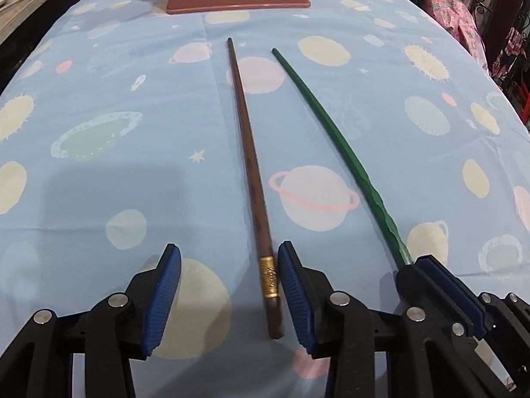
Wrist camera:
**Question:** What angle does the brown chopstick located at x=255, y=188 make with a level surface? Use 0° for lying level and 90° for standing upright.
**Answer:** 0 degrees

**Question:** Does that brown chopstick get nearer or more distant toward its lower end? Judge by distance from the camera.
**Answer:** Nearer

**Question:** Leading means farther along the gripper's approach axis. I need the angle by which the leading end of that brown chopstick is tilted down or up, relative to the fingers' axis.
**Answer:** Up by 43 degrees

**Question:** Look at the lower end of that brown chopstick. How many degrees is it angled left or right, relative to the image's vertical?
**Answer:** Right by 9 degrees

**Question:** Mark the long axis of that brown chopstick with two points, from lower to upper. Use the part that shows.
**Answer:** x=276, y=339 and x=229, y=38

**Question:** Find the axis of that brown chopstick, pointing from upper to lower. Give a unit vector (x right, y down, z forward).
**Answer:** (0.15, 0.89, -0.44)

